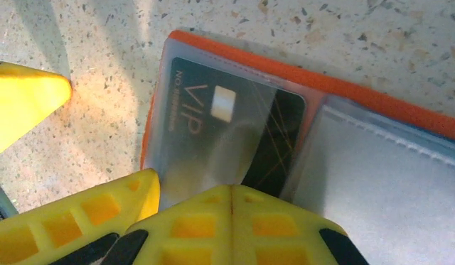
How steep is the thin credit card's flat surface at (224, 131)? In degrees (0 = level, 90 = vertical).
1°.

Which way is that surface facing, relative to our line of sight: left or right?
Left.

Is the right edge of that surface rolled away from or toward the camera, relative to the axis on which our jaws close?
Toward.

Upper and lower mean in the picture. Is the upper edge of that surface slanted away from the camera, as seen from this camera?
Nope.

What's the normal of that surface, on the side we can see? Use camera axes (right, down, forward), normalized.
x=-0.58, y=0.17, z=-0.79

